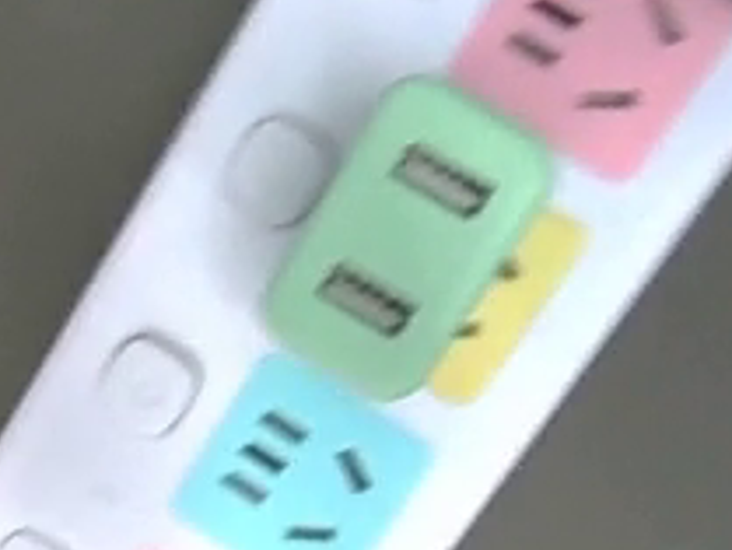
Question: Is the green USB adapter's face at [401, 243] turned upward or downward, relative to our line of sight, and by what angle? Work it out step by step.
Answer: Normal (right, down, forward): (-0.06, 0.03, -1.00)
Result: down by 1°

